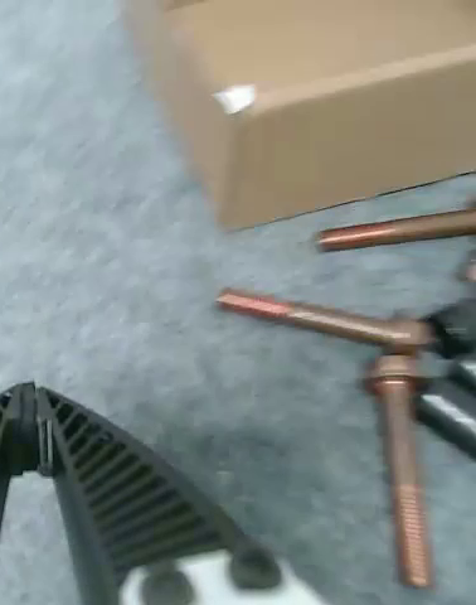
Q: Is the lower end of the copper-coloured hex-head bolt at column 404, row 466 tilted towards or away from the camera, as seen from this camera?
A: Towards the camera
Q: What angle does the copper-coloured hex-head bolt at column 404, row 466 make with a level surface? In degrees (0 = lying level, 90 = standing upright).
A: 4 degrees
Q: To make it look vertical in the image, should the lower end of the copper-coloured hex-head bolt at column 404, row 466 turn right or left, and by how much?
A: Turn it 7 degrees left
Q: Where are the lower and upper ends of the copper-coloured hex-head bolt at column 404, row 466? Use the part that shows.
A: column 417, row 587 and column 390, row 355
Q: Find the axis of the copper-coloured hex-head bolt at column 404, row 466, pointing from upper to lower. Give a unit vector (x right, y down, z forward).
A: x=-0.01, y=0.88, z=-0.48
